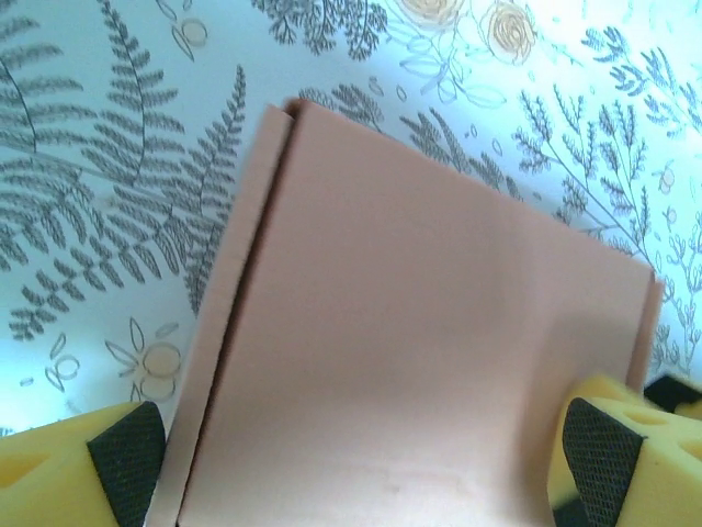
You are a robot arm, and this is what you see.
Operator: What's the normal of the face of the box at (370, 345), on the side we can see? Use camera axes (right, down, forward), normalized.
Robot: (0.37, 0.04, -0.93)
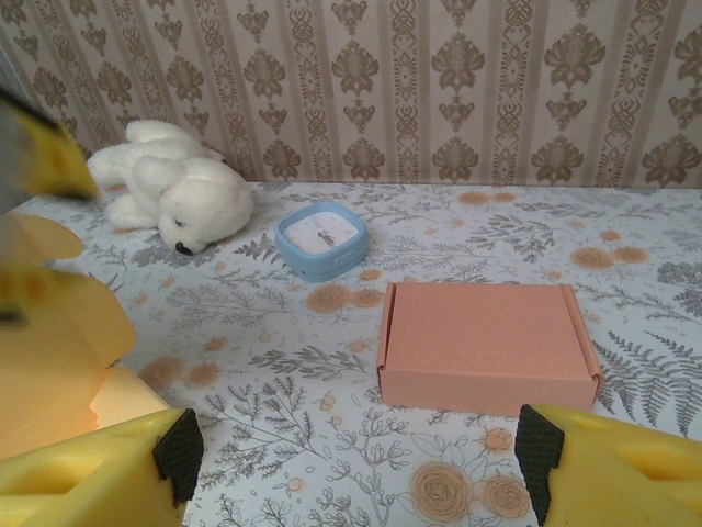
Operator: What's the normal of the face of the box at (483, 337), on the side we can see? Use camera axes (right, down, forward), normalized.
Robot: (-0.12, -0.81, -0.58)
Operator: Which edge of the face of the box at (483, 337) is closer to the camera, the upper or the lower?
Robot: The lower edge
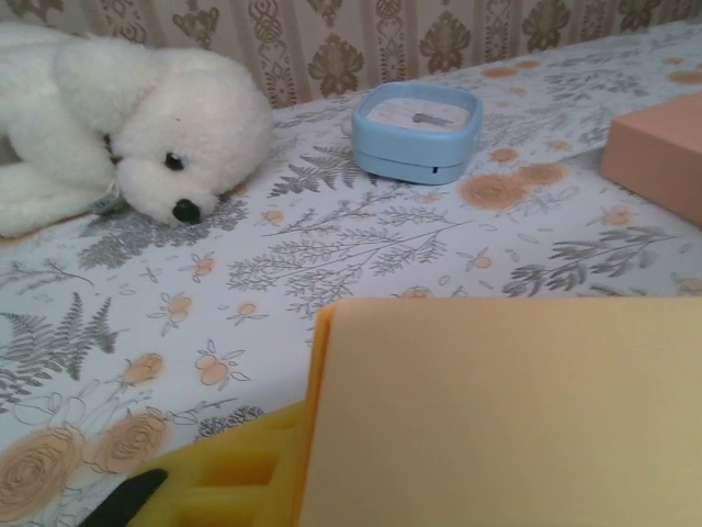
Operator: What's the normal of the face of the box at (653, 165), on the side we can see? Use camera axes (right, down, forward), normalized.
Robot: (-0.93, 0.34, -0.17)
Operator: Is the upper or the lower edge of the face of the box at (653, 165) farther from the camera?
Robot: The lower edge
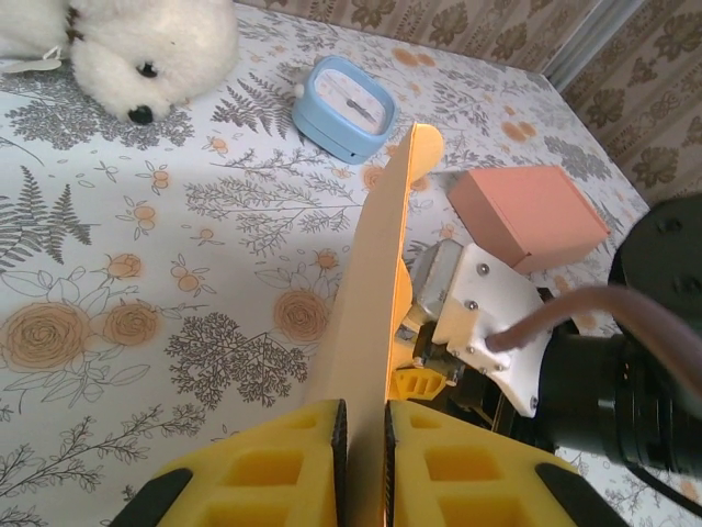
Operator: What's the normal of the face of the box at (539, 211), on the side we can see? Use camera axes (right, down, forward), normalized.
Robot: (0.38, -0.53, -0.76)
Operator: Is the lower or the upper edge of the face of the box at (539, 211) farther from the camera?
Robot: The upper edge
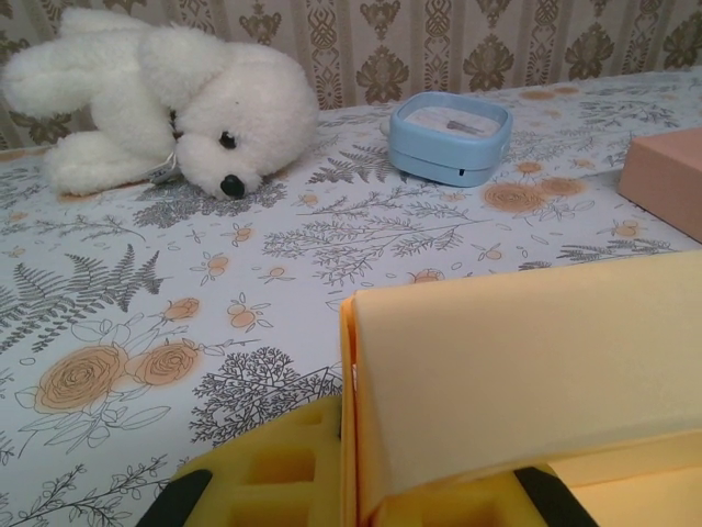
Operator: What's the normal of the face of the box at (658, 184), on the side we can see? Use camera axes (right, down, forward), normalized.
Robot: (-0.97, 0.22, -0.14)
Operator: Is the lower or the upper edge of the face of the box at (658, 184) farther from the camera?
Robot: The lower edge
